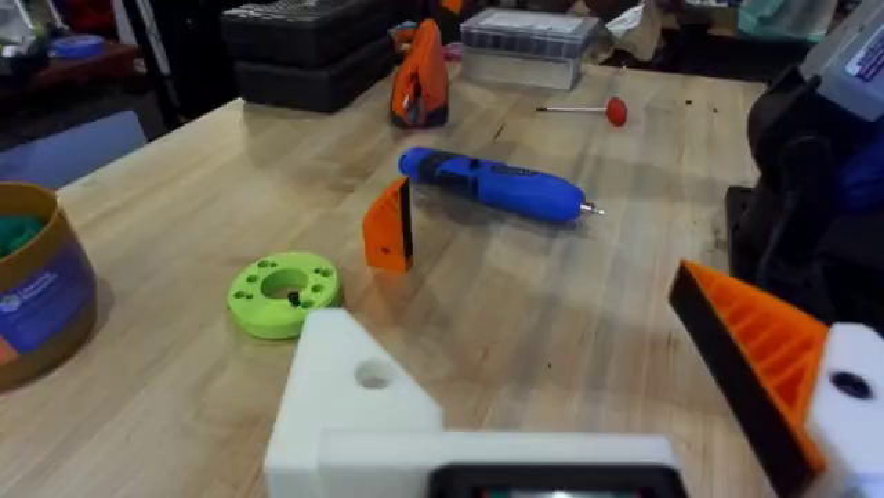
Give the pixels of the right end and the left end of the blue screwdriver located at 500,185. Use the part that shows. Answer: 603,215 and 400,156
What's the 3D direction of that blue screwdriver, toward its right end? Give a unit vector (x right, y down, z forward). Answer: (0.84, 0.31, -0.43)
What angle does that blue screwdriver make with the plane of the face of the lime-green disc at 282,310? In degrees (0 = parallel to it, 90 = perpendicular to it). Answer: 1°
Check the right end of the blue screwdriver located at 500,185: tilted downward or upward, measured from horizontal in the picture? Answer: Down
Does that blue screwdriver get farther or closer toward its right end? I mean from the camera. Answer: Closer
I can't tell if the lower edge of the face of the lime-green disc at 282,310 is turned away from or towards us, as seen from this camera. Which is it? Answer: Towards
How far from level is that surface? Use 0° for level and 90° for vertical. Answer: 1°
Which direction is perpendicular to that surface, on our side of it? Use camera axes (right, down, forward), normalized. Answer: (-0.01, -0.79, -0.62)
